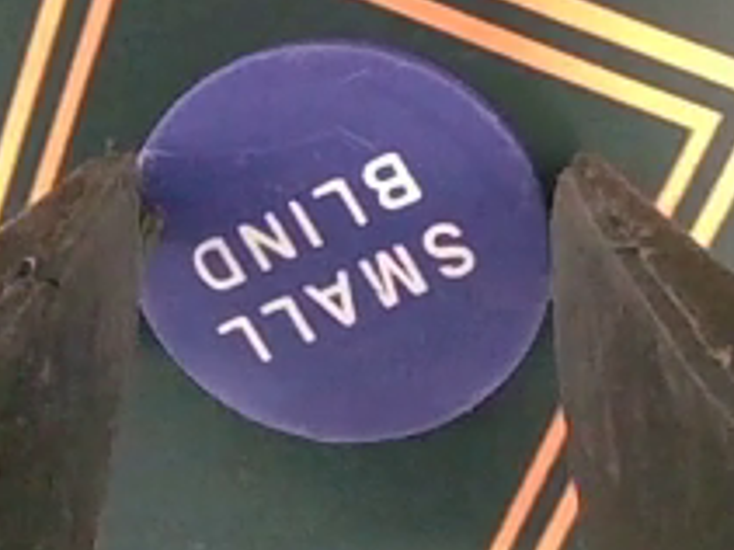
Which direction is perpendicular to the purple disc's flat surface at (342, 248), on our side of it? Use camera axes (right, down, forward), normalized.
(-0.08, 0.44, -0.89)
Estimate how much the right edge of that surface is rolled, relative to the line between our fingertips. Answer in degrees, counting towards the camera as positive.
5
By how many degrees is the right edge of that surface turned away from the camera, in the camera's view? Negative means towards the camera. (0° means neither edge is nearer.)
-6
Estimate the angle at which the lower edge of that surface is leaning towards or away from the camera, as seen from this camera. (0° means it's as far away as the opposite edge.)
25° away
